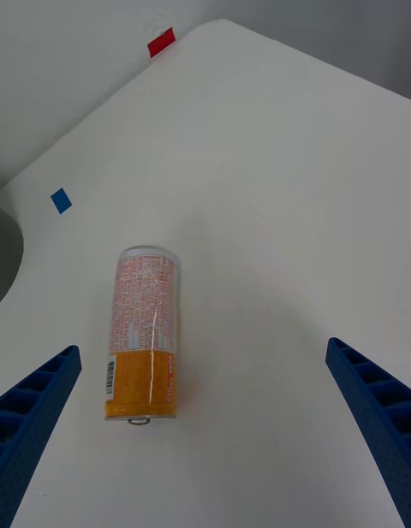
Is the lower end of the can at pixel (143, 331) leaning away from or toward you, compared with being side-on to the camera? toward me
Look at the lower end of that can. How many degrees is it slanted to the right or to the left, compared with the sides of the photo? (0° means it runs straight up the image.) 2 degrees to the left
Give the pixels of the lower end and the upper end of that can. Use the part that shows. (141, 423) and (146, 246)
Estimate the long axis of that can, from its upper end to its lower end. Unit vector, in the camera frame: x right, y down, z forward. x=0.05, y=0.91, z=-0.41
